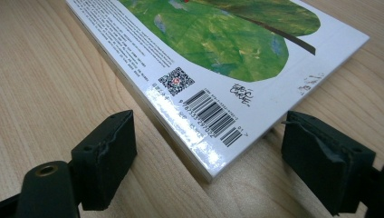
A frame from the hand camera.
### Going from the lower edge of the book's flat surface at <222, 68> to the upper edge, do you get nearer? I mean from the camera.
No

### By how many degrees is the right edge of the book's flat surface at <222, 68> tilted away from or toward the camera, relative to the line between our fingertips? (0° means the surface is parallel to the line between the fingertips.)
1° toward

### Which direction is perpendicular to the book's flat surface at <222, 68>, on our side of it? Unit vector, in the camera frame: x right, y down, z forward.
(-0.01, -0.48, -0.88)

